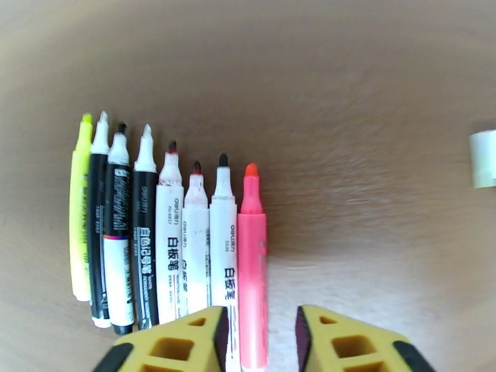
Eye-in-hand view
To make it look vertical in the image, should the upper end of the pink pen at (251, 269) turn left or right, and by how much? turn it 1° right
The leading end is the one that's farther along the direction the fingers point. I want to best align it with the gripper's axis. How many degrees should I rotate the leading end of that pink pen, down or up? turn it 56° down
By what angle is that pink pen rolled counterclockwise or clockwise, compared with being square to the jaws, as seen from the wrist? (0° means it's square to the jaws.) 1° counterclockwise
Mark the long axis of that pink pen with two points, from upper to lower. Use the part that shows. (251, 163) and (253, 371)
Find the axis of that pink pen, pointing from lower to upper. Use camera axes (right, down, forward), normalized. [0.00, -1.00, 0.05]
